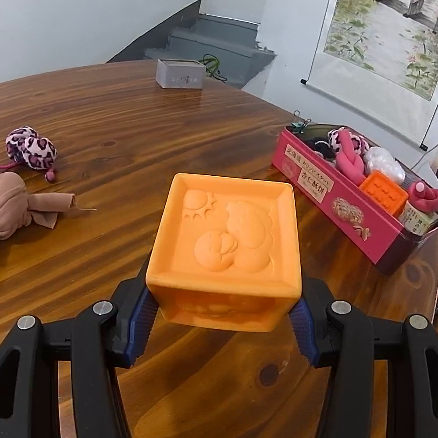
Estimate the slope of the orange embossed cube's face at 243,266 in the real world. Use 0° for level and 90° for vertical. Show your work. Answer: Normal (right, down, forward): (0.03, -0.59, -0.81)
Up: (0.18, -0.72, -0.67)
Result: 14 degrees
